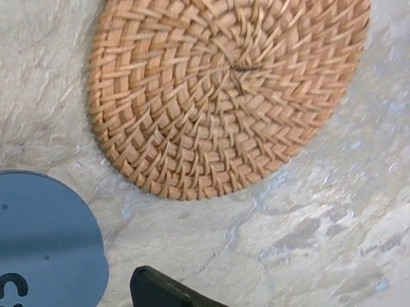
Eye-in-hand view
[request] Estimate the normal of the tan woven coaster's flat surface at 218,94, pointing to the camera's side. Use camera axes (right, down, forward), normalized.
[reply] [0.52, 0.33, -0.79]
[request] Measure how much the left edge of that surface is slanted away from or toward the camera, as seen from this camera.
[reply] 34° toward
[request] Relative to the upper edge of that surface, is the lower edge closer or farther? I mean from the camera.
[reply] Farther
